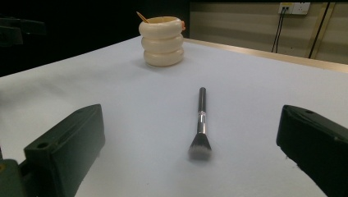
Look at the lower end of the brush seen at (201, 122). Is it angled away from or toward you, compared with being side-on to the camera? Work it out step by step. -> Ends: lower (200, 159); upper (202, 87)
Axis, upper to lower (right, down, forward): x=-0.15, y=0.50, z=-0.85
Result: Toward
